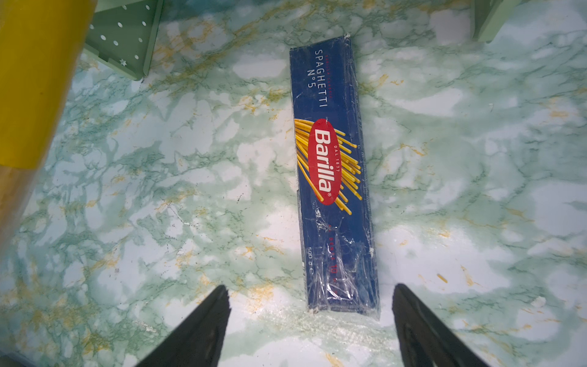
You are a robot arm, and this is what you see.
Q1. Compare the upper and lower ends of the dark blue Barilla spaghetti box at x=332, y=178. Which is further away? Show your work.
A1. Ends: upper x=324, y=39; lower x=341, y=318
Axis, lower to upper (right, down, forward): [-0.02, -0.98, 0.19]
Result: the upper end

